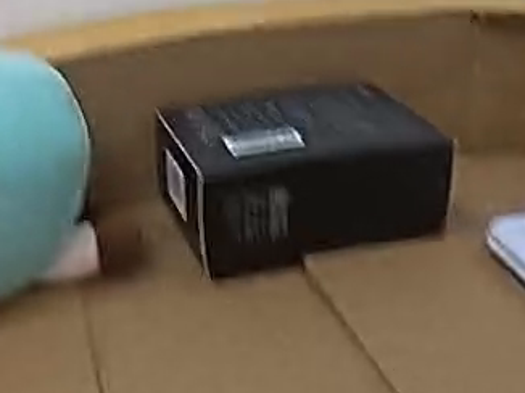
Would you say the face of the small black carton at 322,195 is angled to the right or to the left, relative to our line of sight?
right
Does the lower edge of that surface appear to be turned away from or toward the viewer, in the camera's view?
away
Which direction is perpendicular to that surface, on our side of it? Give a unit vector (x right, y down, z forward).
x=0.29, y=0.33, z=-0.90
